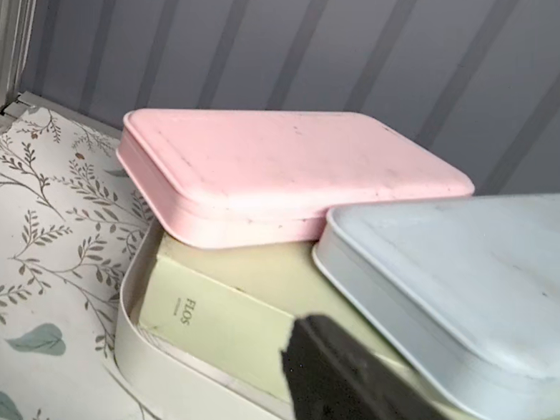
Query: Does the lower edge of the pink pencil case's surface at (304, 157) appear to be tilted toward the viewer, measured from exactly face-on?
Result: yes
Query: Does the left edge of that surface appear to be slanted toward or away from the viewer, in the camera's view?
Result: toward
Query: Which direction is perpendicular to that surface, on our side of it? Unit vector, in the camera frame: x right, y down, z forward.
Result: x=0.37, y=-0.79, z=-0.49
